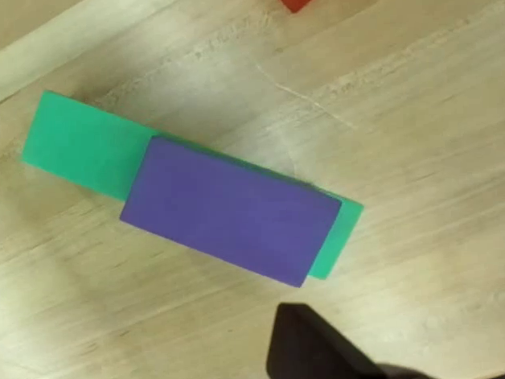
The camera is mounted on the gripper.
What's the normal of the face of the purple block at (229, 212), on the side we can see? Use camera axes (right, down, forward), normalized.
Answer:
[0.12, 0.10, -0.99]
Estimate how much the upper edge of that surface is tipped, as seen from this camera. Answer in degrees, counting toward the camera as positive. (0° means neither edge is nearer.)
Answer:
8
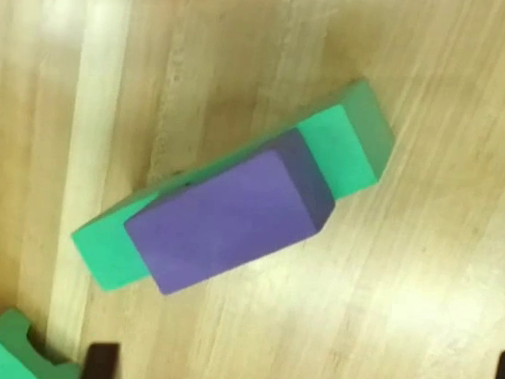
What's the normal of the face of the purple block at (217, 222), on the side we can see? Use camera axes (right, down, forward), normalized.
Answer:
[-0.31, 0.26, -0.91]
